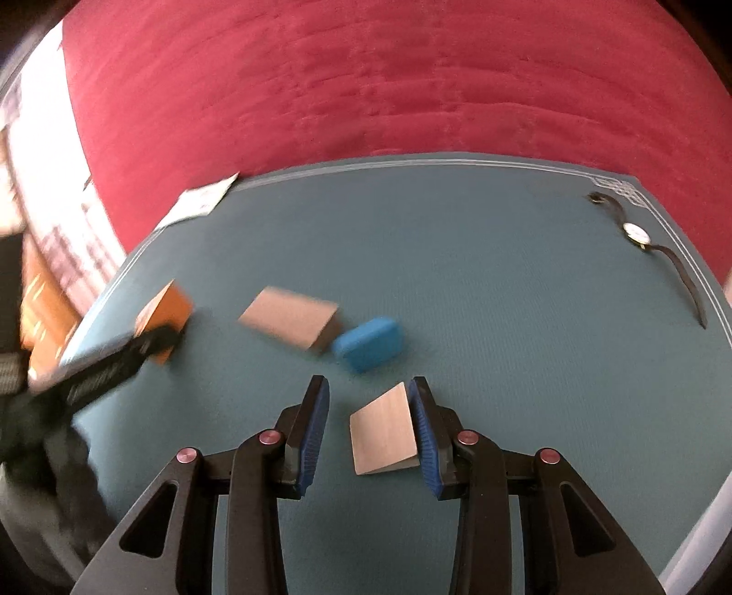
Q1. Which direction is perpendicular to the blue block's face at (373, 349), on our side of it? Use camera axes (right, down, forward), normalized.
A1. (0.41, 0.53, -0.74)

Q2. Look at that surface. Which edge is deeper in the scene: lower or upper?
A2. lower

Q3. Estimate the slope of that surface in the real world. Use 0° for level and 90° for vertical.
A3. 84 degrees

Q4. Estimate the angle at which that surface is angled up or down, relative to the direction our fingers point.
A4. down by 24 degrees

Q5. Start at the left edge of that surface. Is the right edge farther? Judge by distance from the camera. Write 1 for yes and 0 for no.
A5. 1

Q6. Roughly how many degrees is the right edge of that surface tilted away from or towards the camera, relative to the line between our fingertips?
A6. away by 24 degrees

